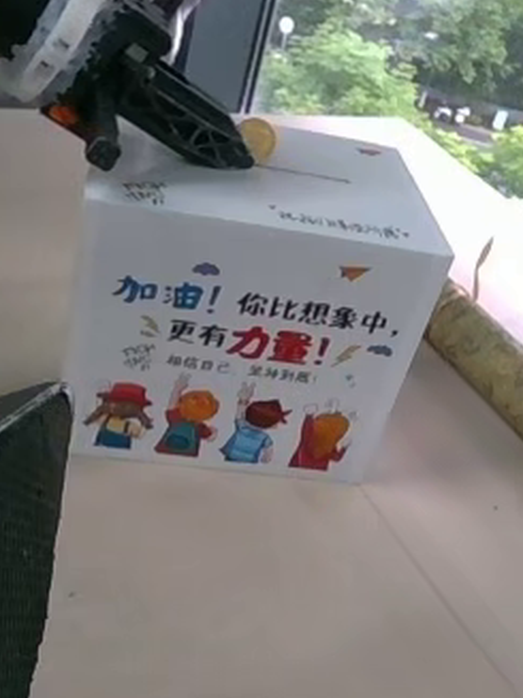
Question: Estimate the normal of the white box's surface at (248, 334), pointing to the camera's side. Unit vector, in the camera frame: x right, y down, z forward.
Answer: x=0.09, y=0.52, z=-0.85

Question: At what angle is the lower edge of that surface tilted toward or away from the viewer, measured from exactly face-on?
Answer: away by 30°

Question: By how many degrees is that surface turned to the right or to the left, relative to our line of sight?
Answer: right by 5°

